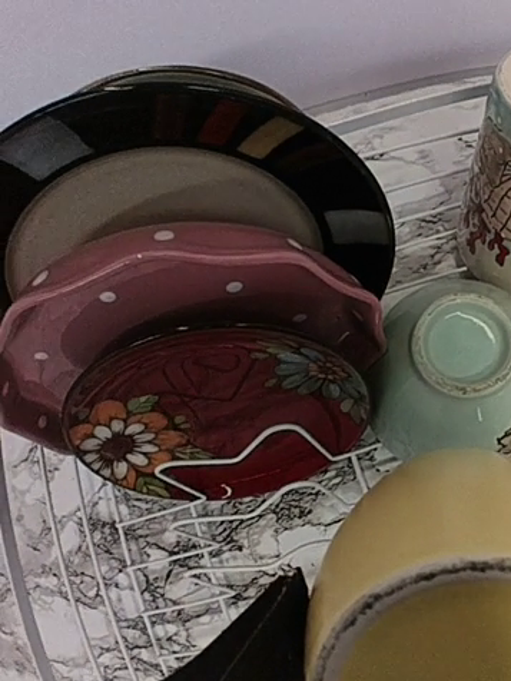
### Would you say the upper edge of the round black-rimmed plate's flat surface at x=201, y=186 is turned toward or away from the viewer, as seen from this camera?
toward

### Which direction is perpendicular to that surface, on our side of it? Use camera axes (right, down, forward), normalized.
x=0.21, y=0.79, z=-0.58

